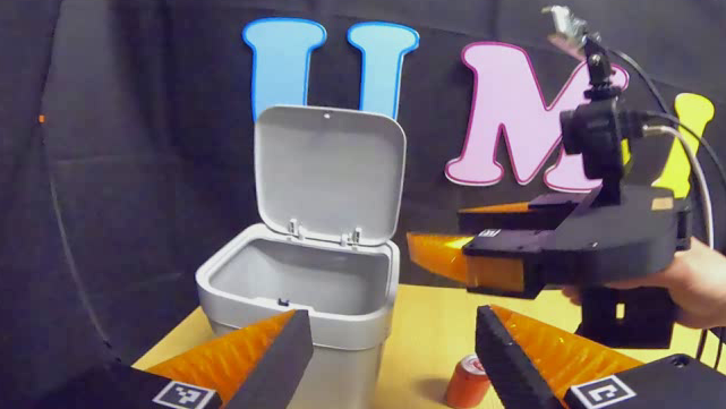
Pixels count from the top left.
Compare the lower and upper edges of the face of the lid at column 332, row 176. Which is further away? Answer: The lower edge.
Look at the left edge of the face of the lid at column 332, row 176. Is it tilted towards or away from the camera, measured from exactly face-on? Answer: Away from the camera.
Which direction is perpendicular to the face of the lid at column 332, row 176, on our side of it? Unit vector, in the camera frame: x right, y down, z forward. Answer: (-0.19, 0.47, -0.86)
